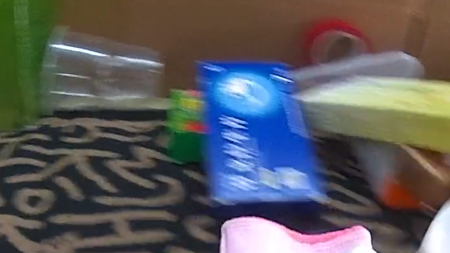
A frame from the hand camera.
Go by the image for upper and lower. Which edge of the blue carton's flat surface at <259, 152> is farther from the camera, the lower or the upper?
upper

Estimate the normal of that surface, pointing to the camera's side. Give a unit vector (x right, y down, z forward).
[0.04, -0.68, -0.73]

